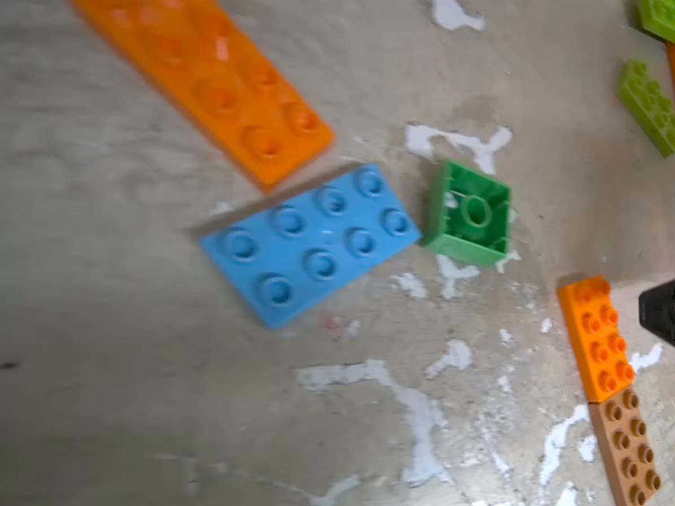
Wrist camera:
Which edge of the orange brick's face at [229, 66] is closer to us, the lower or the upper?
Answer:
the lower edge
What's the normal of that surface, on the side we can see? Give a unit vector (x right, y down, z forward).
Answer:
(0.17, -0.25, -0.95)
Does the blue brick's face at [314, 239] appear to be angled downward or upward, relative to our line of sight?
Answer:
upward
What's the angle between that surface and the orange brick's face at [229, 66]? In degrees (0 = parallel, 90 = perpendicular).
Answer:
4°
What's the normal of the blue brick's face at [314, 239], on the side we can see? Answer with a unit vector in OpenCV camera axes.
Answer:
(0.16, -0.31, -0.94)
